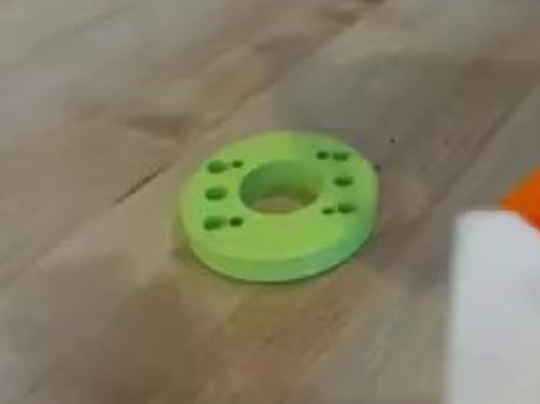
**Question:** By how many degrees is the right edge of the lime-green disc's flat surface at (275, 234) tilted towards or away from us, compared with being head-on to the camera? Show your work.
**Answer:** Normal (right, down, forward): x=-0.11, y=-0.71, z=-0.69
Result: 8° towards us

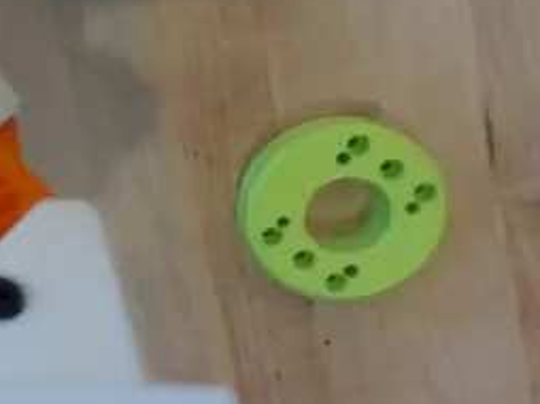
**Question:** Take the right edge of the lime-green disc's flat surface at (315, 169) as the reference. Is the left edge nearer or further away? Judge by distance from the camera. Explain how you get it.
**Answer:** Normal (right, down, forward): x=0.30, y=0.30, z=-0.90
Result: nearer

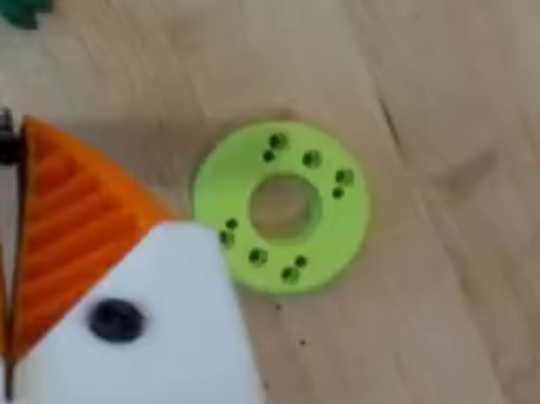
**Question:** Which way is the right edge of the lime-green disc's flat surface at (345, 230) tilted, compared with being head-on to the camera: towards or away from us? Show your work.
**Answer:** Normal (right, down, forward): x=0.30, y=0.10, z=-0.95
Result: away from us

